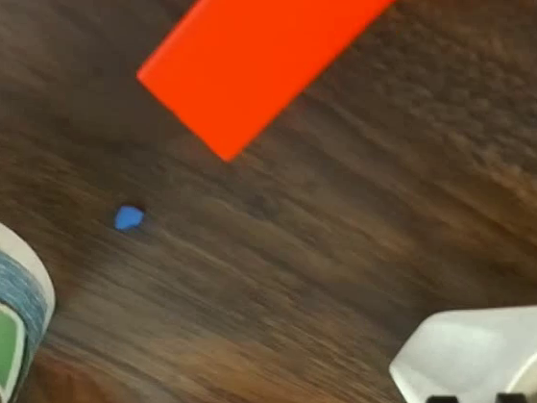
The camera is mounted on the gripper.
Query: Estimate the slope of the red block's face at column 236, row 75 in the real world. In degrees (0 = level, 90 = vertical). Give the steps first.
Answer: Normal (right, down, forward): [-0.15, 0.46, -0.87]
Up: [-0.14, 0.46, -0.87]
Result: 0°.
